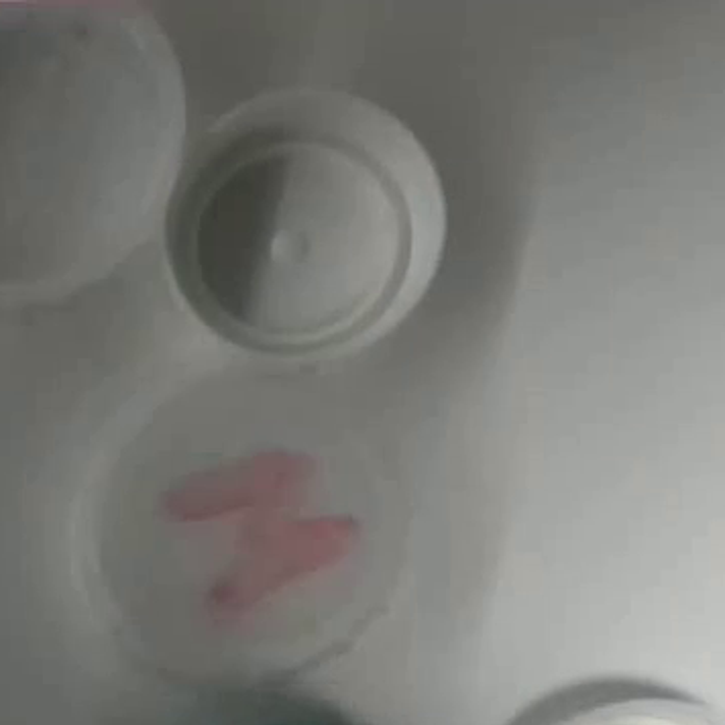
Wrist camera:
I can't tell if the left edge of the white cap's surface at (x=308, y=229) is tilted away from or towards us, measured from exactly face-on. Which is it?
Towards.

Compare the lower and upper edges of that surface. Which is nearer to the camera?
Lower.

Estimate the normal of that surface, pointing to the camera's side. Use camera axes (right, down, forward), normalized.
(0.25, -0.18, -0.95)

